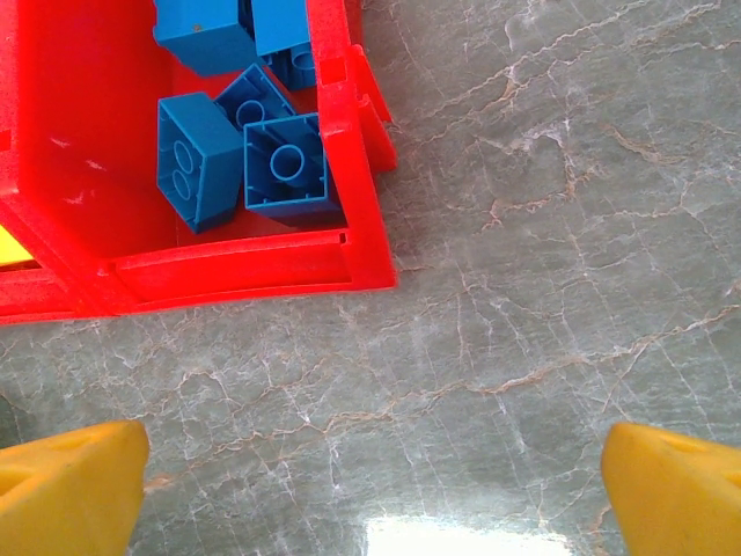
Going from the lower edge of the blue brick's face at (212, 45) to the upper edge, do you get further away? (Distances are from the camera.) no
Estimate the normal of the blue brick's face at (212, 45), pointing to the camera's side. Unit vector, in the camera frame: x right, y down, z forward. [0.03, 0.99, -0.14]
